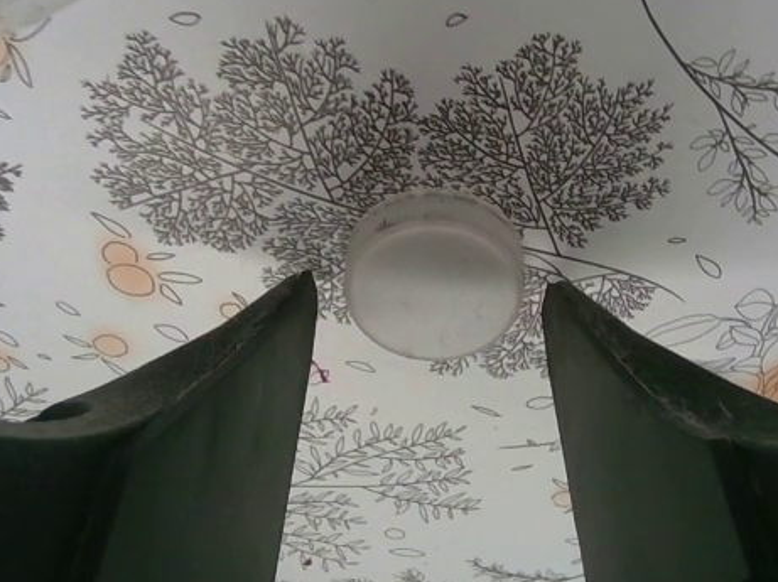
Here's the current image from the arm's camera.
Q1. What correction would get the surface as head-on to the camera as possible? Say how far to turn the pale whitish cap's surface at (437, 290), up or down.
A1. turn it up by 35 degrees

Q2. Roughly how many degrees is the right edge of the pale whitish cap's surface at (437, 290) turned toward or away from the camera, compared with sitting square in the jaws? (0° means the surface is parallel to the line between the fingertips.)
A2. 0 degrees

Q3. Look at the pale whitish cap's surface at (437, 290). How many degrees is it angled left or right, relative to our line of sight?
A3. 0 degrees

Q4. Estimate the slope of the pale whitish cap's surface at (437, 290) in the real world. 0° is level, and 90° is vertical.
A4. 5 degrees

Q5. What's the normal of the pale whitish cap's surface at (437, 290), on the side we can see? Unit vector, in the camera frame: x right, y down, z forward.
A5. (-0.06, 0.57, -0.82)

